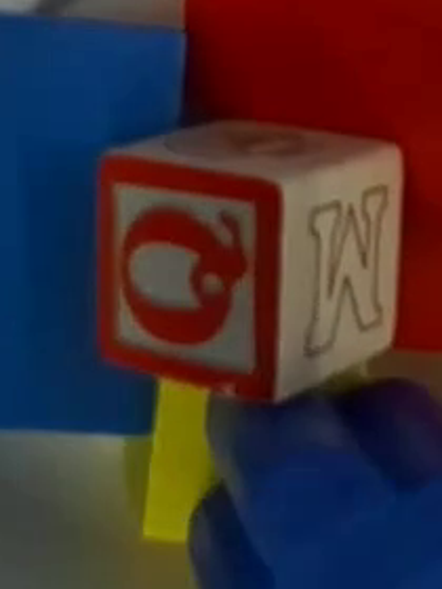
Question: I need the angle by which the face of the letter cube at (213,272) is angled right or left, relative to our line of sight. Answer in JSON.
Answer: {"direction": "left", "degrees": 36}

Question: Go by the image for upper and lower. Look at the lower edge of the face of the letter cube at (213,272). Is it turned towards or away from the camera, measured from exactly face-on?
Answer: away

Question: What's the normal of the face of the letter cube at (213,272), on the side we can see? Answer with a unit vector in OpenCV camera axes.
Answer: x=-0.57, y=0.24, z=-0.79

